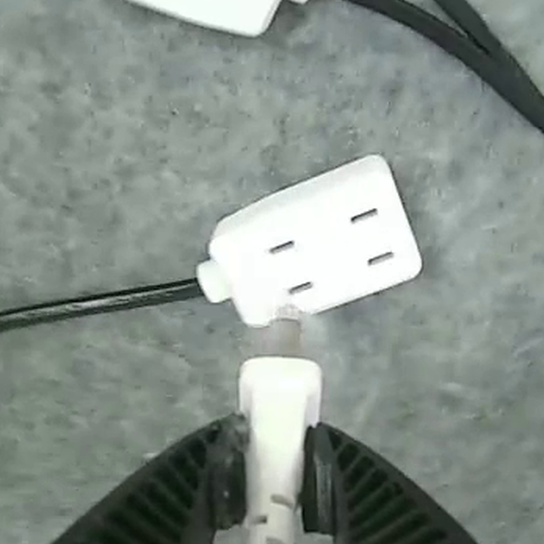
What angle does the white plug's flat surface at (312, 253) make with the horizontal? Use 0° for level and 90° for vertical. 3°
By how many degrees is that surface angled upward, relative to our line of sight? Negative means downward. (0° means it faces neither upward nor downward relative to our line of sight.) -22
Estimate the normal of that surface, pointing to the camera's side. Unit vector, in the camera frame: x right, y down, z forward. [-0.02, 0.39, -0.92]
